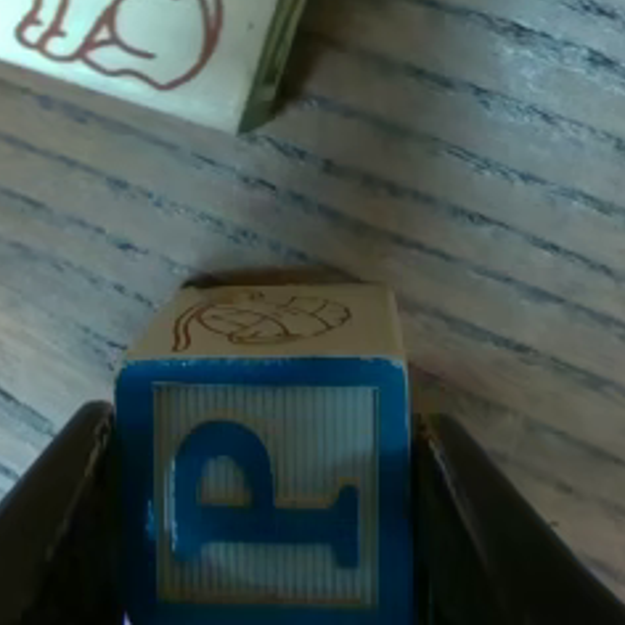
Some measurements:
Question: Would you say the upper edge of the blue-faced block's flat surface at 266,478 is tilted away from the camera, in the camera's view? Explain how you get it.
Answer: Normal (right, down, forward): (-0.02, 0.14, -0.99)
Result: No

